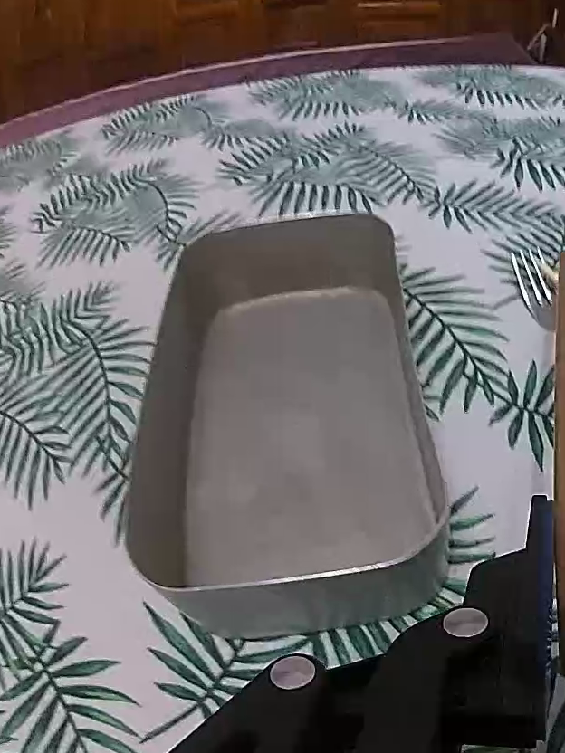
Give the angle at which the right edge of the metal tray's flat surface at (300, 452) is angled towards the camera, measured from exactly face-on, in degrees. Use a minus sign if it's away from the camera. 14
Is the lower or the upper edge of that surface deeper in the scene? The upper edge
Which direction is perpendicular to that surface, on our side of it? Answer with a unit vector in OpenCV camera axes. (-0.20, -0.66, -0.72)
